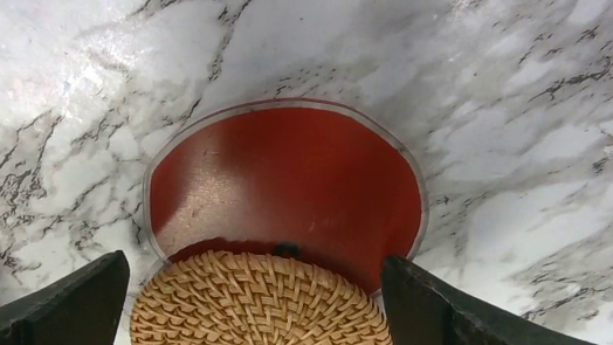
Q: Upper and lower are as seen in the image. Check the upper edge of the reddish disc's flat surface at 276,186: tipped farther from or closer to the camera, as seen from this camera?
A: closer to the camera
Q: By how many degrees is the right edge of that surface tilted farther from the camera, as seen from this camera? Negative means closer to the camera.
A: -4
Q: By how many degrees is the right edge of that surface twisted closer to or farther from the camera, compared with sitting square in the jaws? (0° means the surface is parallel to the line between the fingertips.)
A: 4 deg closer to the camera
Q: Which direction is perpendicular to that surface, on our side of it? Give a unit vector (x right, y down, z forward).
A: (-0.01, 0.46, -0.89)
